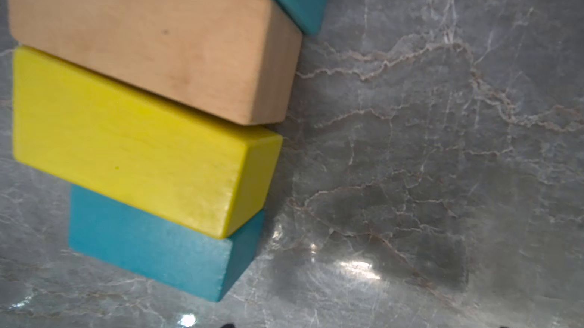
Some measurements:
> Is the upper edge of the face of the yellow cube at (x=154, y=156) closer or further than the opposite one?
closer
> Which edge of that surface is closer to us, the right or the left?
the right edge
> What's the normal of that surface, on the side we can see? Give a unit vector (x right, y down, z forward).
(-0.28, 0.17, -0.94)
